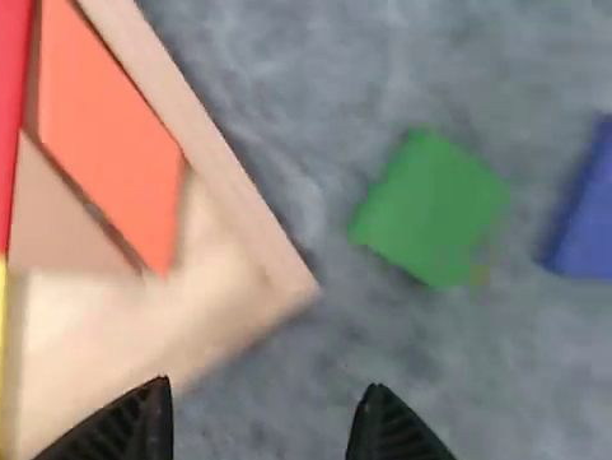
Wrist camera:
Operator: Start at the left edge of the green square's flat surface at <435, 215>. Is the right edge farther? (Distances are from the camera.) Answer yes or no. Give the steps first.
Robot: Normal (right, down, forward): x=0.34, y=0.19, z=-0.92
Result: yes
